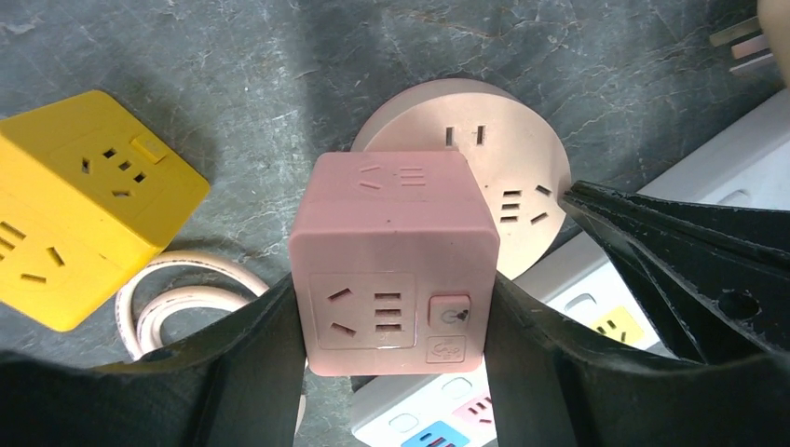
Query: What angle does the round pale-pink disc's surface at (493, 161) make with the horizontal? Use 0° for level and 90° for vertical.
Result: 1°
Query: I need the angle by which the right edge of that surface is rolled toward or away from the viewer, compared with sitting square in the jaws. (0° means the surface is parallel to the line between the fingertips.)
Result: Away by 4°
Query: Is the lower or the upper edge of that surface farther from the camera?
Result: Lower
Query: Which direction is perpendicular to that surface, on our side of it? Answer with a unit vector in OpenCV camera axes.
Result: x=0.06, y=0.48, z=-0.88
